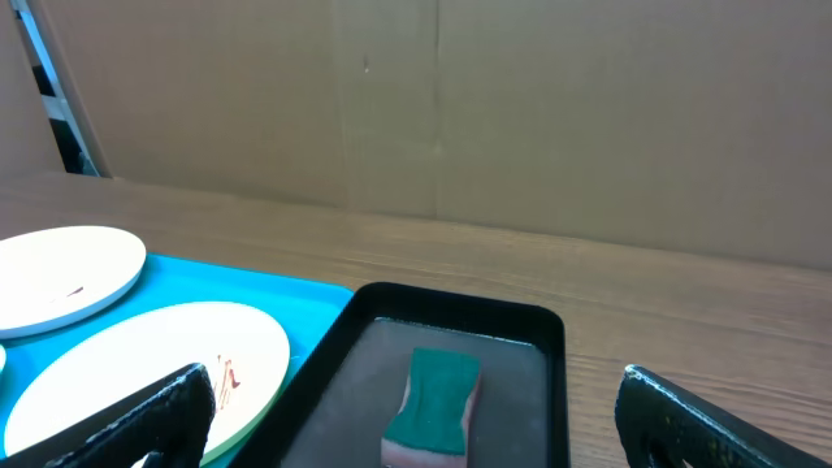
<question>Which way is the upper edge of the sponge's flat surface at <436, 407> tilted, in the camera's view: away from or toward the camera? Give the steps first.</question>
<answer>Normal (right, down, forward): (-0.01, -0.91, -0.42)
Result: Away</answer>
